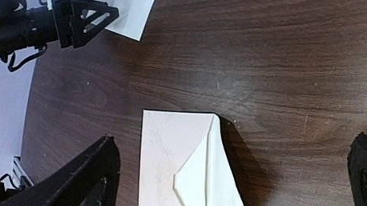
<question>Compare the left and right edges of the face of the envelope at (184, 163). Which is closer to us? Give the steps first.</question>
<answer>Normal (right, down, forward): [-0.67, -0.11, -0.73]
Result: The right edge.</answer>
